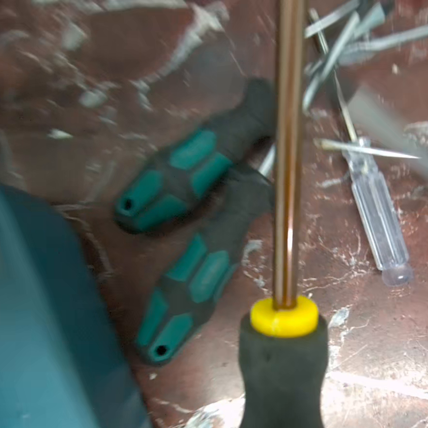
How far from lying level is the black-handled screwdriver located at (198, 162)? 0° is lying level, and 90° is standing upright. 4 degrees
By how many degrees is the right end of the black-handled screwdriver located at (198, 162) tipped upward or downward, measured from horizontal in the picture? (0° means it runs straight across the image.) 39 degrees up
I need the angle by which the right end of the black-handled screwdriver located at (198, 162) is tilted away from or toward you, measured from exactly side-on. 5 degrees away
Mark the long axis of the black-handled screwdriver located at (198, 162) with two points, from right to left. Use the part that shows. (278, 97) and (120, 226)
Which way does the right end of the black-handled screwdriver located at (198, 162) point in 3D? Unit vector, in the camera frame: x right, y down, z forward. x=0.79, y=-0.62, z=0.02
